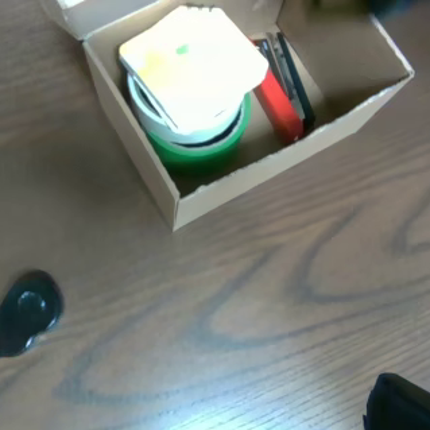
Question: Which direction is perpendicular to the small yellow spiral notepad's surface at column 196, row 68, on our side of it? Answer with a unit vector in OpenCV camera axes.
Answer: [0.05, -0.27, -0.96]

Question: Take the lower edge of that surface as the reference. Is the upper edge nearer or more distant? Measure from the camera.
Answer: More distant

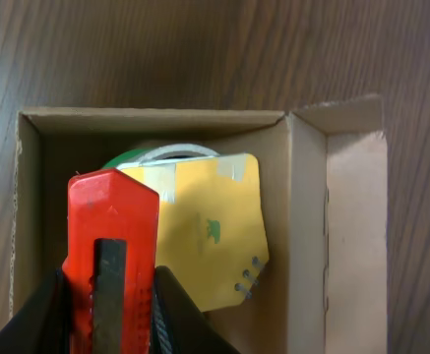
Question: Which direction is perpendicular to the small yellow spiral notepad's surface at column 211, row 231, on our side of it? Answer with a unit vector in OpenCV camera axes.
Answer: [0.53, 0.00, -0.85]

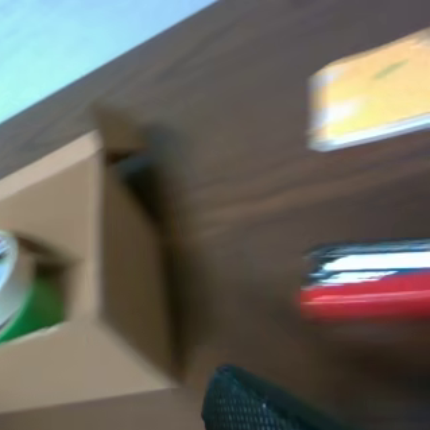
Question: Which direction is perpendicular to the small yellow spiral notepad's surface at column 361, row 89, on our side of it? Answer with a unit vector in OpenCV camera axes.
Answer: [-0.36, -0.57, -0.74]

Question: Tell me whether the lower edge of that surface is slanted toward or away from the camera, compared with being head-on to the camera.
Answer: Toward

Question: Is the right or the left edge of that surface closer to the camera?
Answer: Right

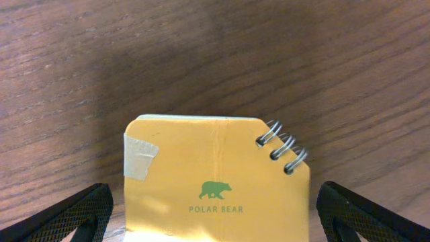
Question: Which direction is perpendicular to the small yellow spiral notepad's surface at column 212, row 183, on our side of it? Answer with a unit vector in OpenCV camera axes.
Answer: [0.01, -0.04, -1.00]

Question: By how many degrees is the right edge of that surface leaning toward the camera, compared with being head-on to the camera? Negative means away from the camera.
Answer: 0

